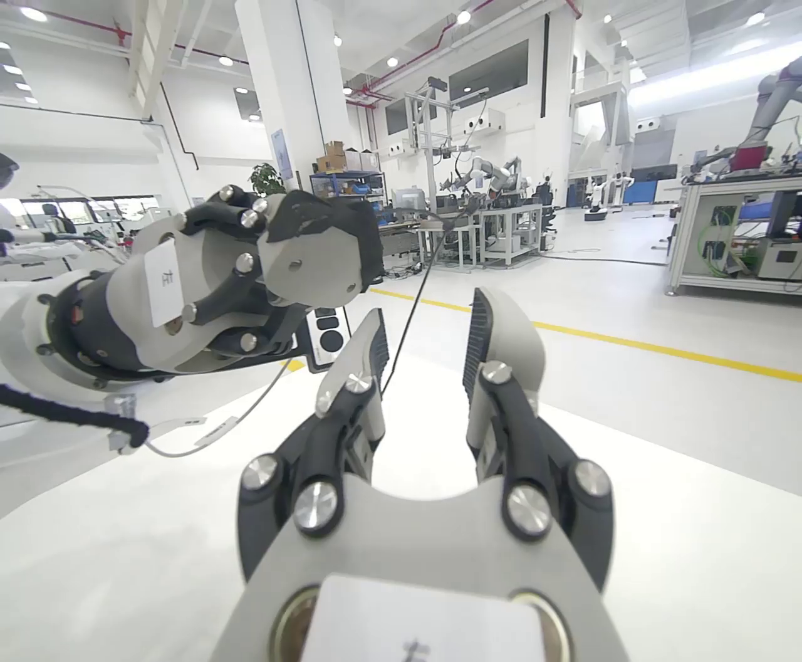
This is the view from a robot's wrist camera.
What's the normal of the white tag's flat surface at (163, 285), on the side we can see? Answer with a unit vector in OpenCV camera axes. x=-0.36, y=-0.05, z=-0.93
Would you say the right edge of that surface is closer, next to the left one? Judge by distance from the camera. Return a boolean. True
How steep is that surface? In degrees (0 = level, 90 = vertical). 62 degrees.
